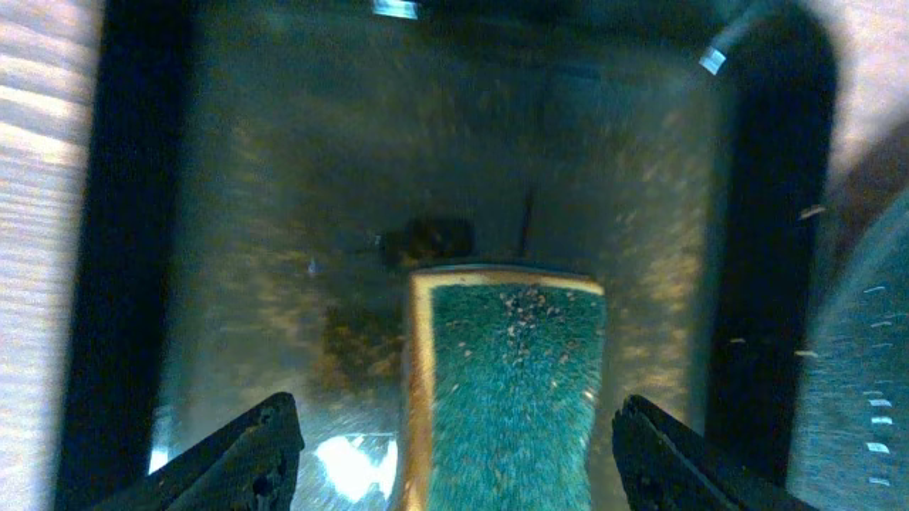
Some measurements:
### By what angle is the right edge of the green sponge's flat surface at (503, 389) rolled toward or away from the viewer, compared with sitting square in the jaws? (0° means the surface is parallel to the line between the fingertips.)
5 degrees away.

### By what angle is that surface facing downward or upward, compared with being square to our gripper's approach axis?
26 degrees up.

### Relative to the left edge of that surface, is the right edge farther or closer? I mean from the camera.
Farther.

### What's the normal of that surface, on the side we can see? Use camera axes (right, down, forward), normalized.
x=0.08, y=0.00, z=-1.00

